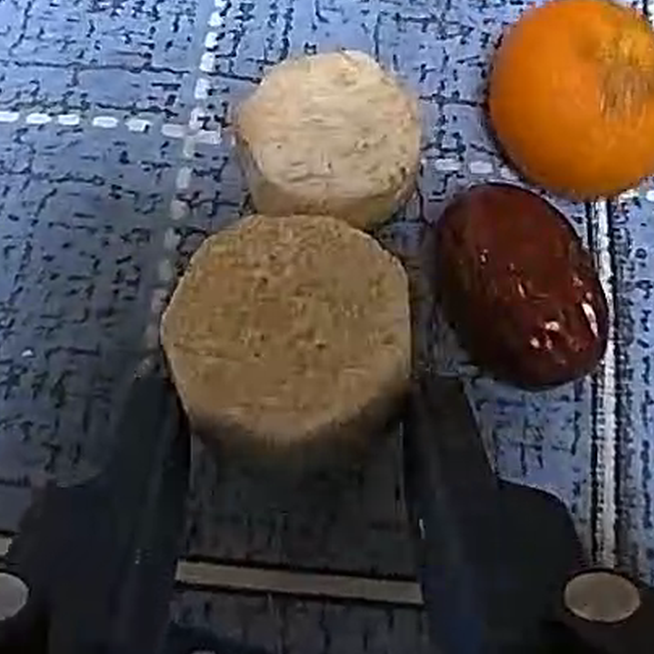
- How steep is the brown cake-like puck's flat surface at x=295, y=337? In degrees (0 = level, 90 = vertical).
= 12°
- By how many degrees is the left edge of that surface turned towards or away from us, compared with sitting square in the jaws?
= 4° away
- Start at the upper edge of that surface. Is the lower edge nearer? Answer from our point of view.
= yes
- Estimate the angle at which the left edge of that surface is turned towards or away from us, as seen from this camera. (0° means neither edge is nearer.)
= 4° away
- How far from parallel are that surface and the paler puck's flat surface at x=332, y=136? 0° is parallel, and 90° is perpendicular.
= 11°
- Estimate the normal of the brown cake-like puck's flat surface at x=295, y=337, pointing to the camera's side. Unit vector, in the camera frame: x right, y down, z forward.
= (-0.04, -0.50, -0.87)
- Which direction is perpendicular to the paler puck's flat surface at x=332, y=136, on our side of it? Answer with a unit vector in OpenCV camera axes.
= (0.10, -0.36, -0.93)
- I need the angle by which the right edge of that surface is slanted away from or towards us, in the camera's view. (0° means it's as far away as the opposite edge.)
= 7° away
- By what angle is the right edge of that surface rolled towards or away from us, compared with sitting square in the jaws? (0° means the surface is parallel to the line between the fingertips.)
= 3° away
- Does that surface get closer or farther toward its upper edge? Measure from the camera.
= farther
